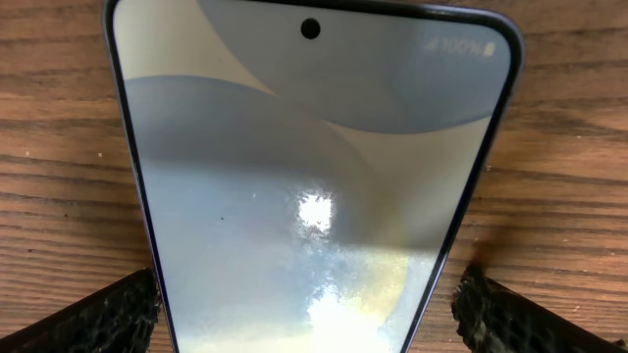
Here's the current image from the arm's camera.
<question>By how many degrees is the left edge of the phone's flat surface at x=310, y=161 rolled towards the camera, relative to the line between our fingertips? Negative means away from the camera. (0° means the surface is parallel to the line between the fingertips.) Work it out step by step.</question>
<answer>Normal (right, down, forward): [-0.03, 0.46, -0.89]
Line between the fingertips: [1.00, 0.01, 0.00]
Result: -1</answer>
